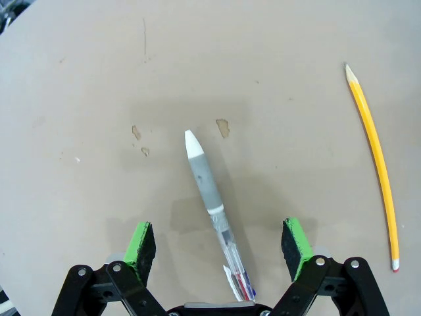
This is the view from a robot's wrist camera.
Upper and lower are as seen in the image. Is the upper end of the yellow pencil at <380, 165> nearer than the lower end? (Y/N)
Y
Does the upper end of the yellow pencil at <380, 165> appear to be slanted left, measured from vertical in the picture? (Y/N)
Y
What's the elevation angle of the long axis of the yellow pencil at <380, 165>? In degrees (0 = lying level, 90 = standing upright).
0°.
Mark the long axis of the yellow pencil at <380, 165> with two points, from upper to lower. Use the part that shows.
<344, 63> and <395, 271>
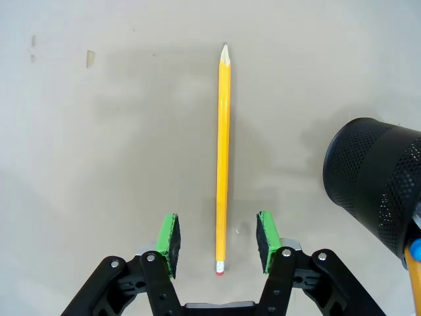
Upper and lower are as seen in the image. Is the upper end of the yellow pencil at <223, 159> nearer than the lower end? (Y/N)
Y
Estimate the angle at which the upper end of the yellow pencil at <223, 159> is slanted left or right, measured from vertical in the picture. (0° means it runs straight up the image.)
Right by 2°.
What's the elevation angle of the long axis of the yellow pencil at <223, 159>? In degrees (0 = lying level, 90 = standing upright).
0°.
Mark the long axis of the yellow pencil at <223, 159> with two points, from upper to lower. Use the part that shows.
<225, 43> and <219, 275>
